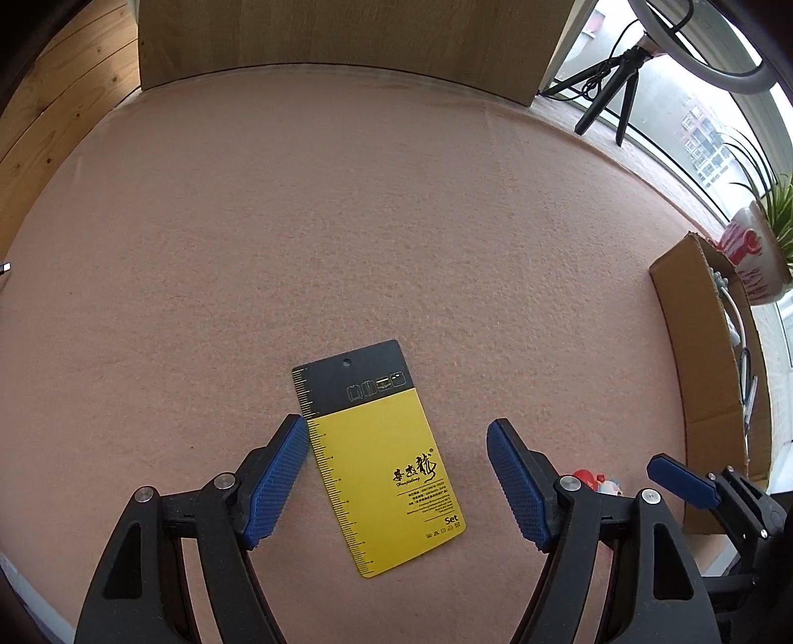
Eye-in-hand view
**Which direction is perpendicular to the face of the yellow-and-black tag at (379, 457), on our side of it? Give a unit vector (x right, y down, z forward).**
(0.17, -0.39, -0.90)

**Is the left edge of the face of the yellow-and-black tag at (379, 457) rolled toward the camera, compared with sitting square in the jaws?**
yes

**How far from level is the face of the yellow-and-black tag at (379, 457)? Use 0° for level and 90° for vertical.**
0 deg

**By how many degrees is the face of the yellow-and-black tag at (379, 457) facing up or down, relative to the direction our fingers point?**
36 deg up

